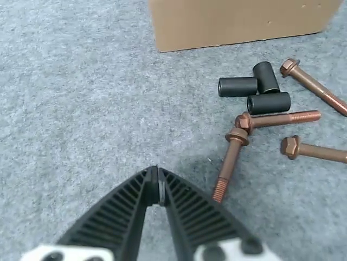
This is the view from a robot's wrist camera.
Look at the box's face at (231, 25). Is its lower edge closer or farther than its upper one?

Farther.

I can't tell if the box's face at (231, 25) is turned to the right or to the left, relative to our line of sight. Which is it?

To the right.

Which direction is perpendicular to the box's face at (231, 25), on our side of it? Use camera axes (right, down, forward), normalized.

[0.10, 0.88, -0.46]

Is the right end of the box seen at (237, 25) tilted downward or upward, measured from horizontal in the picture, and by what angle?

Upward by 4°.

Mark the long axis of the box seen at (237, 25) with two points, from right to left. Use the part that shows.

(339, 19) and (151, 31)

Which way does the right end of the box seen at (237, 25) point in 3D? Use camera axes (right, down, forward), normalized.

[1.00, -0.09, 0.05]

